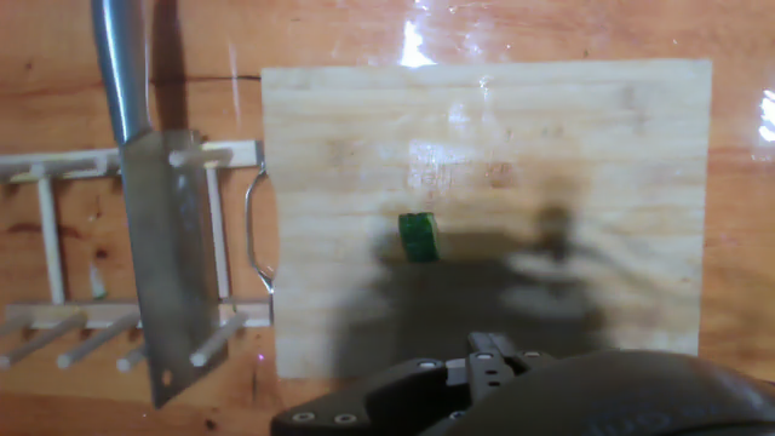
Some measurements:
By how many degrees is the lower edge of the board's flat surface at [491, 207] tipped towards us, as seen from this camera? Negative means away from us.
-7

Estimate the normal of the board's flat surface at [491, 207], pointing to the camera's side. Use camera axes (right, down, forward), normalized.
x=-0.05, y=0.14, z=-0.99

